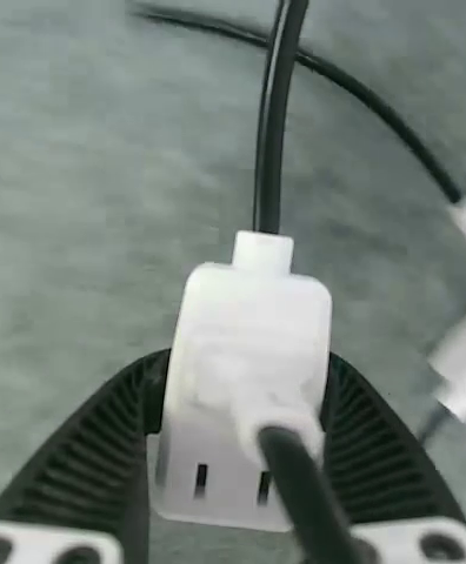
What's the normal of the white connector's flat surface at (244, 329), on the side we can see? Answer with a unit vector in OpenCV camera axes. [-0.01, -0.16, -0.99]
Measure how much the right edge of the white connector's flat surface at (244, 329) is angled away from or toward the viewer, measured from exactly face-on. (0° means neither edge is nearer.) 0°.
